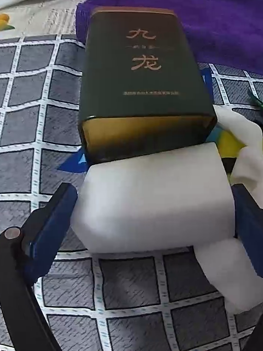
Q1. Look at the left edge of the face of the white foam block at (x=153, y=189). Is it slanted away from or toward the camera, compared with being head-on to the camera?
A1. Away from the camera

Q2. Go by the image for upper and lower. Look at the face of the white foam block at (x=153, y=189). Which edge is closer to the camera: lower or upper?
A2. The lower edge

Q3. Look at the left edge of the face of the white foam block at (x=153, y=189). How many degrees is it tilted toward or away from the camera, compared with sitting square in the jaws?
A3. 13° away from the camera

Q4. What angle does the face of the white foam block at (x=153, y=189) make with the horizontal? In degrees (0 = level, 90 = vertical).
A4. 31°

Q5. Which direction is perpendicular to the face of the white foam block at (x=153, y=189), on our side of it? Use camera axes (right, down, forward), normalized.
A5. [-0.26, -0.71, -0.66]

